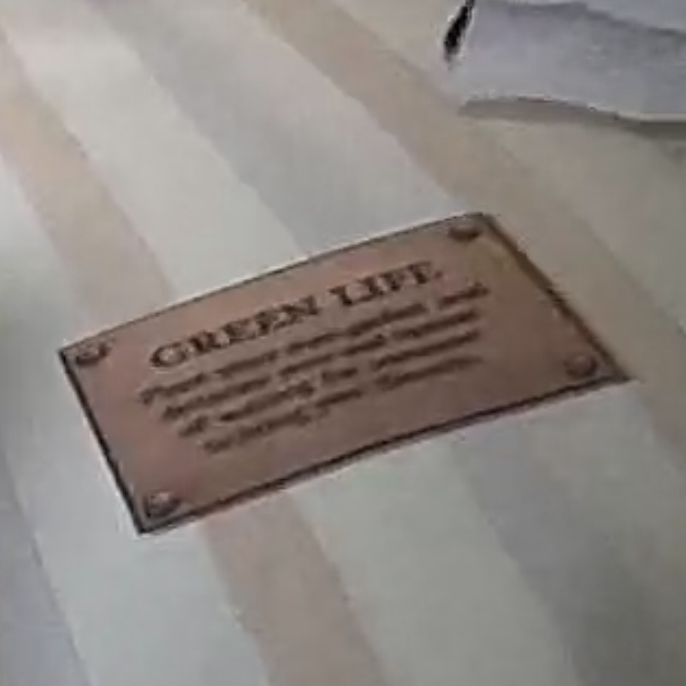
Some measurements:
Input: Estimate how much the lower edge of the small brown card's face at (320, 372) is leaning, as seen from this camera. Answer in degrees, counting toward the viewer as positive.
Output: 49
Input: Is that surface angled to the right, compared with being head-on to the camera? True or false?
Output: false
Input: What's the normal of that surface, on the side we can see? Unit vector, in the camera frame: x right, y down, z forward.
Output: [-0.16, -0.75, -0.64]
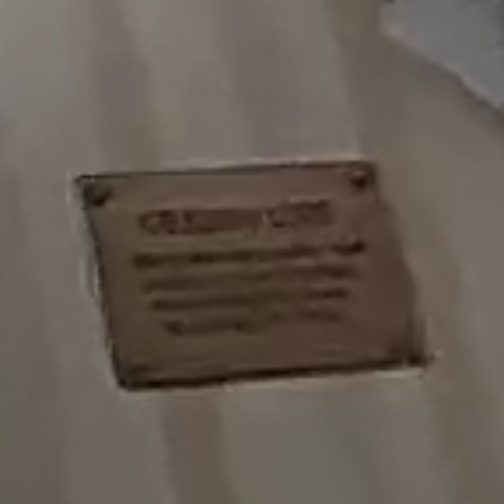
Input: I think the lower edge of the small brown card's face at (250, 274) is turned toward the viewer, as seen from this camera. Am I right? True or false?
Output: true
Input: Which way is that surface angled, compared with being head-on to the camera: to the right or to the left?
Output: right
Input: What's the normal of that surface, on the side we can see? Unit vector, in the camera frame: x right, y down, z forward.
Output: [0.36, -0.47, -0.81]
